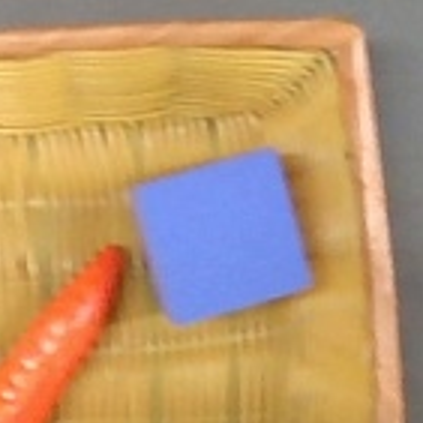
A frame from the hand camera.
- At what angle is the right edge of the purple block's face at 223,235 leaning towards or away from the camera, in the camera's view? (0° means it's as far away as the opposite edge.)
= 6° away from the camera
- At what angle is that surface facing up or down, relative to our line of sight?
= 1° down
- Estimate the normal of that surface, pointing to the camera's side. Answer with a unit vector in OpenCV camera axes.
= (0.10, -0.01, -0.99)
